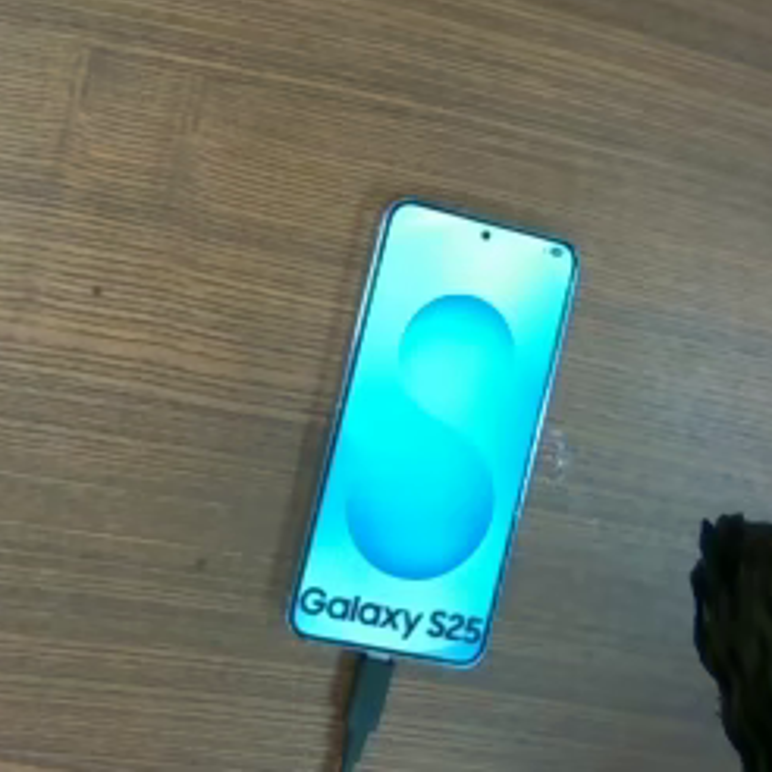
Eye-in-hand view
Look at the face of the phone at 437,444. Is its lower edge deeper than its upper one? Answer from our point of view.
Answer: yes
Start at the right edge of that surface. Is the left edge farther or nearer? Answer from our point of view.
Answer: nearer
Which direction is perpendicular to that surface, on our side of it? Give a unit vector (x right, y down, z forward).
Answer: [0.30, 0.16, -0.94]
